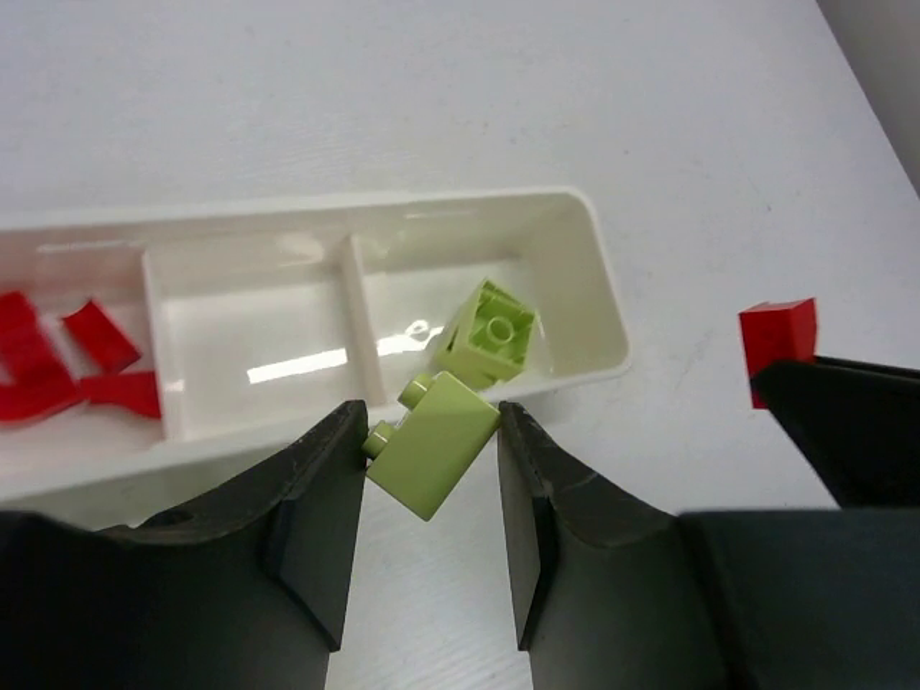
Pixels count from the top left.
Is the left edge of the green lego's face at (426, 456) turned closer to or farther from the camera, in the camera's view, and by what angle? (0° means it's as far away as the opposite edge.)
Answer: 1 degree closer
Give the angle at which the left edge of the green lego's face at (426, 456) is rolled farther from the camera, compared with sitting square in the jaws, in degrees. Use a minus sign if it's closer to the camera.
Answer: -5
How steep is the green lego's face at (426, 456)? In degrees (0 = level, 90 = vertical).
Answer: 19 degrees
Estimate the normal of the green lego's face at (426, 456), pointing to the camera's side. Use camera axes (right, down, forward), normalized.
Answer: x=0.08, y=-0.05, z=-1.00
